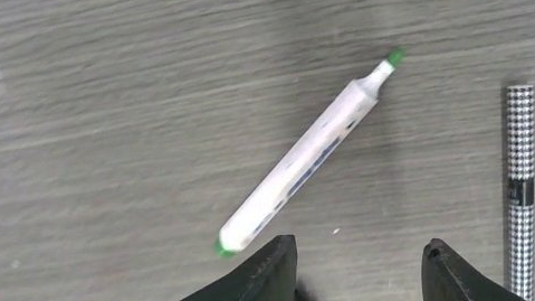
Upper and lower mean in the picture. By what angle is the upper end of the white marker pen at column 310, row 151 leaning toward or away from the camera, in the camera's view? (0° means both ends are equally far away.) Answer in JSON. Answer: {"direction": "toward", "degrees": 16}
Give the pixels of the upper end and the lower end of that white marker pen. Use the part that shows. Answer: column 400, row 47 and column 219, row 255
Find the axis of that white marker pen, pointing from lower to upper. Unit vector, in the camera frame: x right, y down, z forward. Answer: [0.61, -0.73, -0.31]
